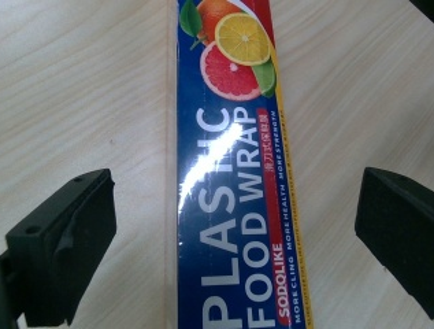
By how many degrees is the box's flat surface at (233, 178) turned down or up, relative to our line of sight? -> Up by 16 deg
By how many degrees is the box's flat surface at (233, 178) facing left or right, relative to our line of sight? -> Right by 14 deg
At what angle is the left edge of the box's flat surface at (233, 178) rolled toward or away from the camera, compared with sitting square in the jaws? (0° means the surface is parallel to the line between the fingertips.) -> Toward by 9 deg
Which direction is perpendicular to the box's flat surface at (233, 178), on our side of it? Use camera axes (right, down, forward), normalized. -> (0.18, -0.32, -0.93)
